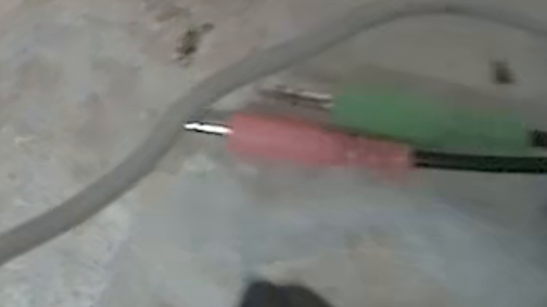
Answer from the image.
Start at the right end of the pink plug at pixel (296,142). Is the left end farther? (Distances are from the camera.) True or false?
True
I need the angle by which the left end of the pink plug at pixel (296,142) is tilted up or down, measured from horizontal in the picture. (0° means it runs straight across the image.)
10 degrees up
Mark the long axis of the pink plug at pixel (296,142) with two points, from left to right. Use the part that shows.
(188,123) and (414,163)
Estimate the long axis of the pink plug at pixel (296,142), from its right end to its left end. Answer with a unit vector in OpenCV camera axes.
[-0.94, -0.10, 0.33]
